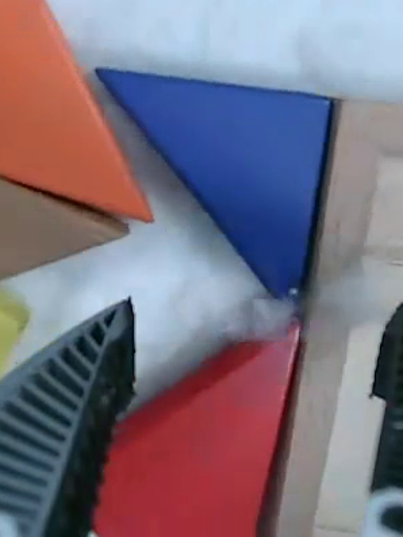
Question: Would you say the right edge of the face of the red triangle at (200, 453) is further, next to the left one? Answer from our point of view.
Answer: Yes.

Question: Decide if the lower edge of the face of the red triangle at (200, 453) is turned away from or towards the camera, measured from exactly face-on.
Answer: Away.

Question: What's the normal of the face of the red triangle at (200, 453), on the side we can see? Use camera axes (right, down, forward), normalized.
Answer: [0.16, 0.35, -0.92]

